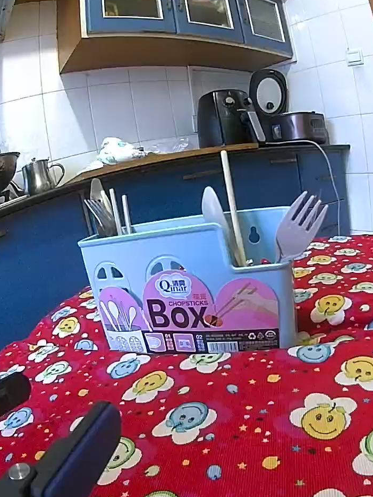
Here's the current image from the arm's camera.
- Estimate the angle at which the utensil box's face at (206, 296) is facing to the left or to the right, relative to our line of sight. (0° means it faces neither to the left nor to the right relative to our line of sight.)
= 14 deg left
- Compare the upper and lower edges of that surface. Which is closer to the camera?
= upper
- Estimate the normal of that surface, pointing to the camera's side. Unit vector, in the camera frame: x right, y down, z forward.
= [-0.28, 0.24, -0.93]
